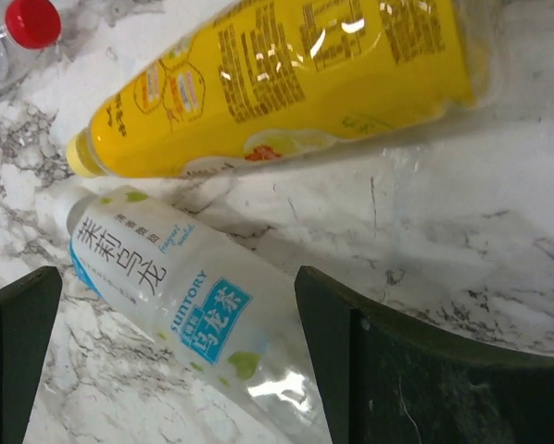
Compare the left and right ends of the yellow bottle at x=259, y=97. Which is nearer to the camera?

the right end

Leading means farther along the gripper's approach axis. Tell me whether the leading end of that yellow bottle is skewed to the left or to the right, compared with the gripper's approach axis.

to the left

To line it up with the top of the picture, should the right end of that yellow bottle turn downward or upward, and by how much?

turn it 14 deg downward

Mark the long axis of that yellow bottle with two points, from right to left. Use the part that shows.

x=504, y=36 and x=63, y=147

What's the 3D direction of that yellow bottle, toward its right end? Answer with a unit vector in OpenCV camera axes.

x=0.86, y=-0.01, z=-0.51

